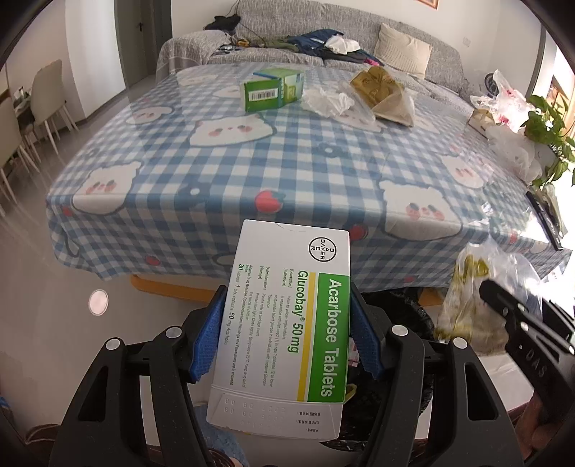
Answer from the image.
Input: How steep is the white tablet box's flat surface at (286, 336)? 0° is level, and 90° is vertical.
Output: 4°
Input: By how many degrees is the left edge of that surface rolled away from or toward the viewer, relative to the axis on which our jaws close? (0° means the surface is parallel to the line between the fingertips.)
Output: 0°
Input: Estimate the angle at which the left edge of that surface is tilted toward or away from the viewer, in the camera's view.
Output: 1° toward
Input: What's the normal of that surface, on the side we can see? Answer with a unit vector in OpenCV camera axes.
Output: (0.02, -0.54, -0.84)
